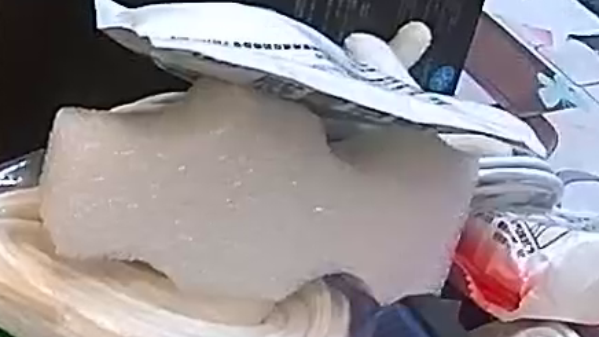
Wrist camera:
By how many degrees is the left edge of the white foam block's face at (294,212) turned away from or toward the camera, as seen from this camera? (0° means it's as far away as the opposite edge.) toward the camera by 32 degrees
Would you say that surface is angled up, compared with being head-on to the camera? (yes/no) no
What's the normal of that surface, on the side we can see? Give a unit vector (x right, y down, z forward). (0.51, 0.26, -0.82)
